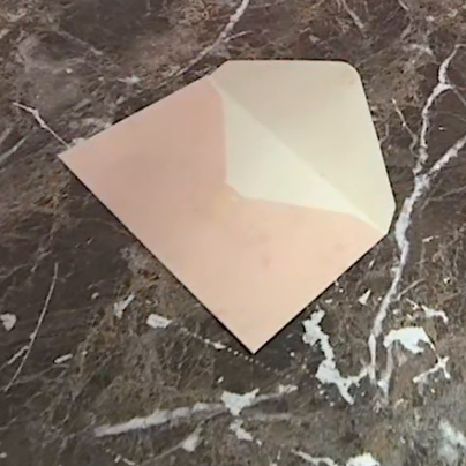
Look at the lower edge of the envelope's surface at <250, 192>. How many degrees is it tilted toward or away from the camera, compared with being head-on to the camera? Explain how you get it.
Normal (right, down, forward): (0.12, -0.62, -0.78)
Result: Toward the camera by 41°
